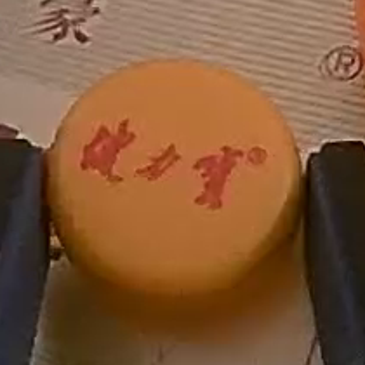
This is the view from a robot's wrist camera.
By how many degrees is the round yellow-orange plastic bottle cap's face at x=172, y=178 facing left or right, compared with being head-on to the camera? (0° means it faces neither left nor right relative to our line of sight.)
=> 4° left
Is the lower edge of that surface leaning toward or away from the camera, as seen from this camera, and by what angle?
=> 18° toward
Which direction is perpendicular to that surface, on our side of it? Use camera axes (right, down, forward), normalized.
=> [-0.06, -0.31, -0.95]
